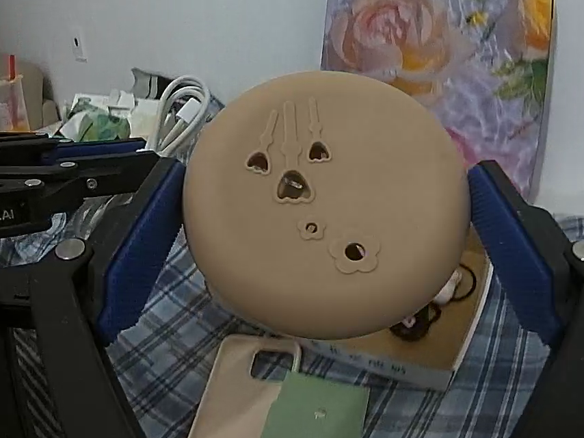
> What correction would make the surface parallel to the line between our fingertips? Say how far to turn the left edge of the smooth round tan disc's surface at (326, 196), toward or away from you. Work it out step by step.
Normal (right, down, forward): x=0.01, y=-0.30, z=-0.95
Line between the fingertips: x=1.00, y=0.02, z=-0.07
Result: turn it away from me by 4 deg
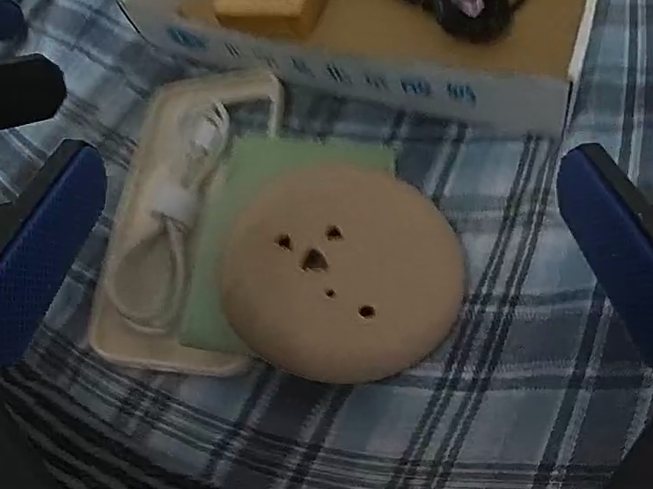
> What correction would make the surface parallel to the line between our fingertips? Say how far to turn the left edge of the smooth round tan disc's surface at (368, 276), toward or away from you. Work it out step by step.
Normal (right, down, forward): x=0.03, y=-0.38, z=-0.92
Line between the fingertips: x=1.00, y=0.00, z=0.00
Result: turn it away from me by 1 deg
